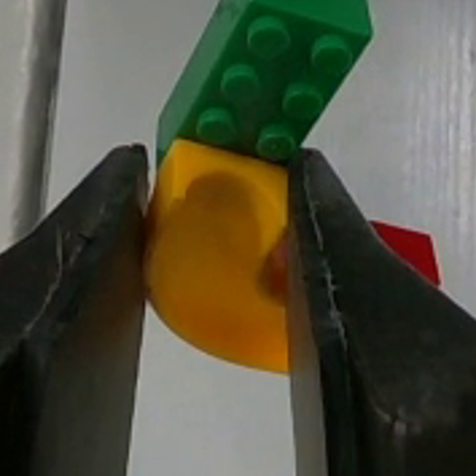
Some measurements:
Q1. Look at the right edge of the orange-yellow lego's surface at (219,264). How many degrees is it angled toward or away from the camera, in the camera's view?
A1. 0°.

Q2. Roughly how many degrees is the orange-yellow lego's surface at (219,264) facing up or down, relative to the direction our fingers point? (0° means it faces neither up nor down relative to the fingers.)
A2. Up by 31°.

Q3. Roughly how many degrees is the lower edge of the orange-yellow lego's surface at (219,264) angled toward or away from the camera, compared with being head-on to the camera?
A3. Away by 31°.

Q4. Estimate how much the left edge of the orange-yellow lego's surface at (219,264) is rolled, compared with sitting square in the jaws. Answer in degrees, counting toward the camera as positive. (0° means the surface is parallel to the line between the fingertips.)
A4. 2

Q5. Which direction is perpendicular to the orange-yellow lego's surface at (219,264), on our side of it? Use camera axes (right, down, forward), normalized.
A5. x=0.01, y=0.49, z=-0.87

